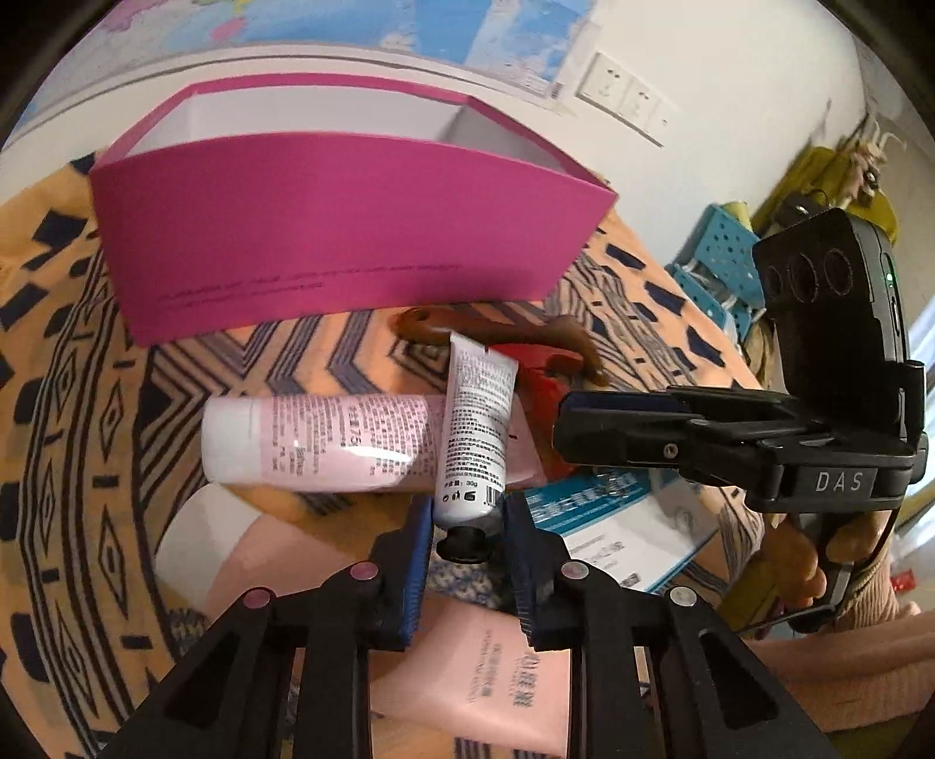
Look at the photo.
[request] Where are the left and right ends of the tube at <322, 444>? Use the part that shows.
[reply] <201, 441> and <445, 444>
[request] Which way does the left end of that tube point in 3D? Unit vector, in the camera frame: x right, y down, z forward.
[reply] (-0.87, -0.08, -0.49)
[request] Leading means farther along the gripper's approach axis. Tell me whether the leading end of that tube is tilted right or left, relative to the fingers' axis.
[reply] Right
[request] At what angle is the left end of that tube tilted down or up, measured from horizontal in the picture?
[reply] 1 deg up
